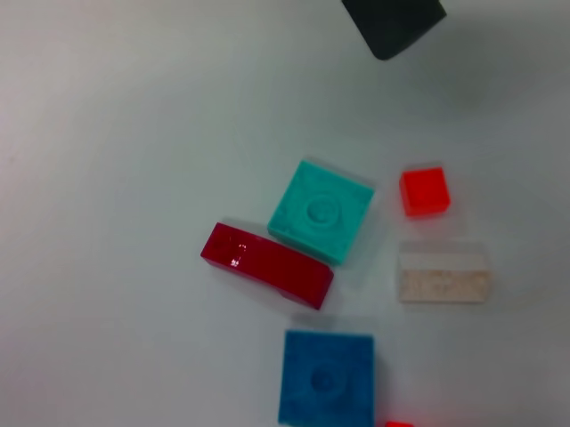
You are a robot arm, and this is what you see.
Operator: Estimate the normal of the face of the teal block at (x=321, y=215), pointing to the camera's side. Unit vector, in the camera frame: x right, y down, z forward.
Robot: (0.02, -0.34, -0.94)
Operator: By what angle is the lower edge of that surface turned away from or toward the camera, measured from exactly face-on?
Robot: toward the camera by 20 degrees
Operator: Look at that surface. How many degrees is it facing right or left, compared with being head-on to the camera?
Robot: right by 5 degrees
